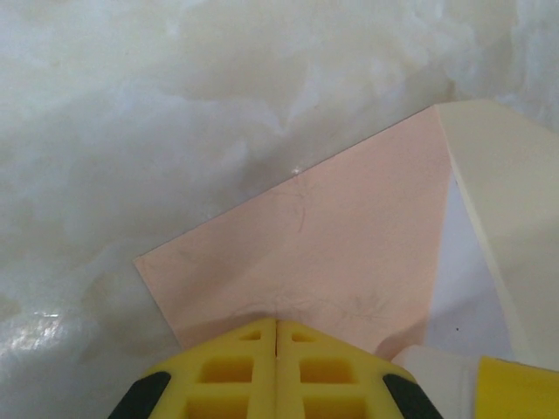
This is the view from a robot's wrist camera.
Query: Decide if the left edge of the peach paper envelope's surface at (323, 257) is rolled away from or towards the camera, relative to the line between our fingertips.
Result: towards the camera
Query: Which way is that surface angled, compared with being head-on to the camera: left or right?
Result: right
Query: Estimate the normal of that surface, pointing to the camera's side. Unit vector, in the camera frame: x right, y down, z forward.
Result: [0.37, -0.09, -0.93]
